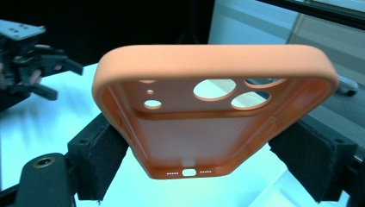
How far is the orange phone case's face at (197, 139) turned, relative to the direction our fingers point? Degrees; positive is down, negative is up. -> 39
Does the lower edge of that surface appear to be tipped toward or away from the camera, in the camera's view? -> Away
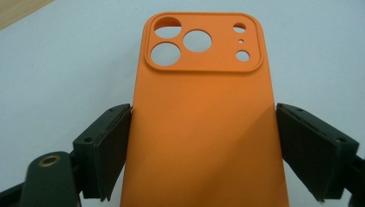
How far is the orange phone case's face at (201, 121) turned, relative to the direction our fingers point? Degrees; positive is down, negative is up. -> -39
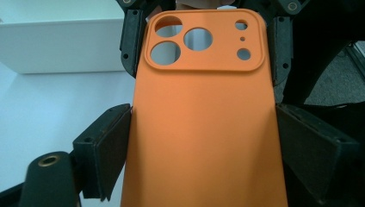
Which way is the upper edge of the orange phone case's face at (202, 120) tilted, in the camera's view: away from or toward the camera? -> Away
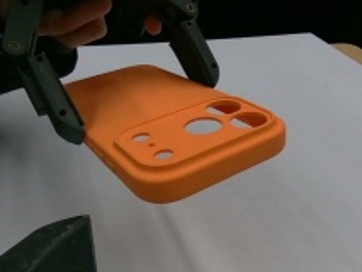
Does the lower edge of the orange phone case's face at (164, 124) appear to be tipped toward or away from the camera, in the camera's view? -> Toward
